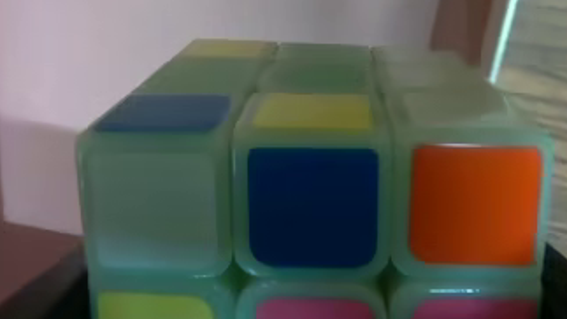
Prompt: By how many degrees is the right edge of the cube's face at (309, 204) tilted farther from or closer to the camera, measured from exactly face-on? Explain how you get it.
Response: Normal (right, down, forward): [-0.07, 0.39, -0.92]
Result: Closer by 2°.

